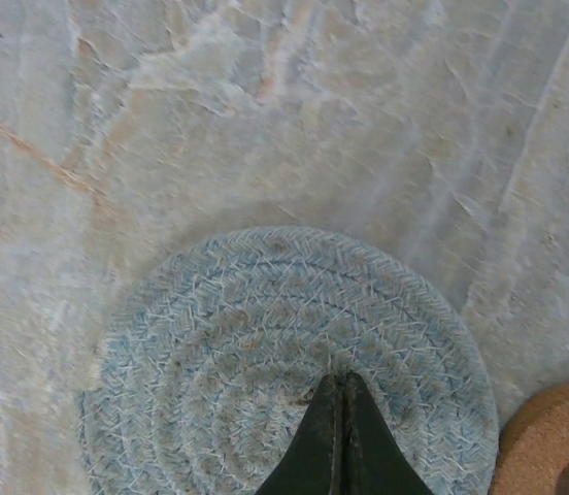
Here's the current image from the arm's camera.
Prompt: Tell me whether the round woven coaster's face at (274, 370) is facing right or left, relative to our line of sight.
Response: left

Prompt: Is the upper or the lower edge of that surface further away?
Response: lower

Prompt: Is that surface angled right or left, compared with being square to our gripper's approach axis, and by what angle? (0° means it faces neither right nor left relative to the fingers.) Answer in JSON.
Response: {"direction": "left", "degrees": 4}

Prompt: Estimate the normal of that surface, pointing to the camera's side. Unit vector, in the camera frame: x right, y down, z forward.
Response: [-0.20, 0.14, -0.97]

